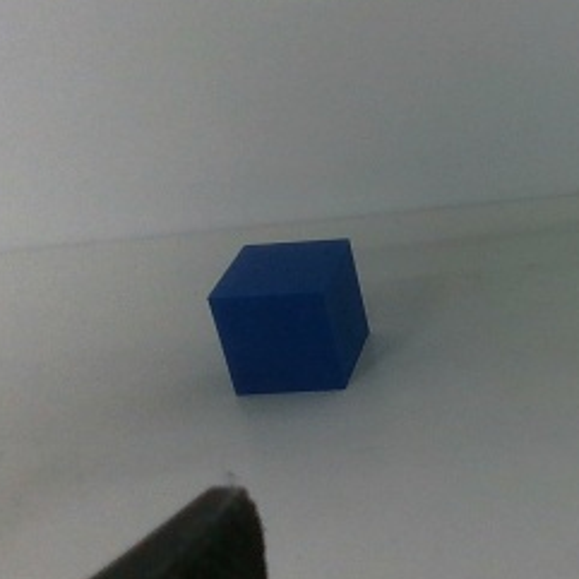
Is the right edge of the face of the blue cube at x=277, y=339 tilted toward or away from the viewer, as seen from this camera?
Toward the viewer
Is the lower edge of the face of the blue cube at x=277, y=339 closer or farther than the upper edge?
Farther
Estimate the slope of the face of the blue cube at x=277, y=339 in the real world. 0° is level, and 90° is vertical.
85 degrees
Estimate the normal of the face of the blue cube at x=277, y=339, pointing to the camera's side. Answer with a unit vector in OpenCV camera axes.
[-0.19, 0.54, -0.82]
